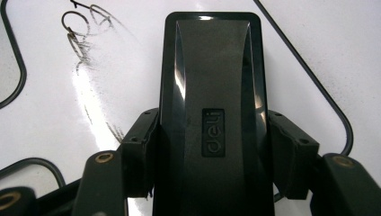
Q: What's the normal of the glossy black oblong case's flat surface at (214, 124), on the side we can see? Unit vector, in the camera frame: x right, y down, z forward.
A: [-0.05, -0.23, -0.97]
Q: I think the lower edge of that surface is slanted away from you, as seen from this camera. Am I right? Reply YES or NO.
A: NO
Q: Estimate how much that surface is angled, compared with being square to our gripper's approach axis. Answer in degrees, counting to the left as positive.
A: 4
